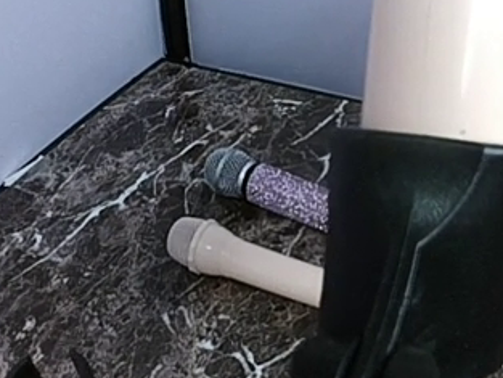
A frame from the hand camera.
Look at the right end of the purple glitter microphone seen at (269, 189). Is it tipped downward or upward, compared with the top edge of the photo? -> downward
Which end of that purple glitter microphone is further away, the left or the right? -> the left end
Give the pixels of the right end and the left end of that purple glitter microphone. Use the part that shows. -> (333, 214) and (205, 162)
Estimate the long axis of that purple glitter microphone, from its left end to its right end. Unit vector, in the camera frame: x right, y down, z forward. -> [0.86, 0.35, -0.38]
